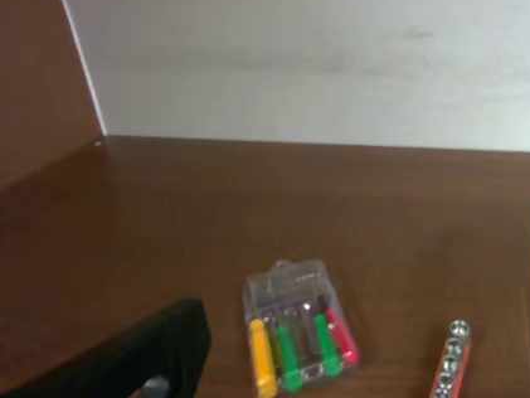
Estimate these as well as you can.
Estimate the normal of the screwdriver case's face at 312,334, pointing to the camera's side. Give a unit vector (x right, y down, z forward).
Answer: x=-0.20, y=-0.86, z=-0.46
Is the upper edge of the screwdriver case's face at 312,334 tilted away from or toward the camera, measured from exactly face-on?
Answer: away
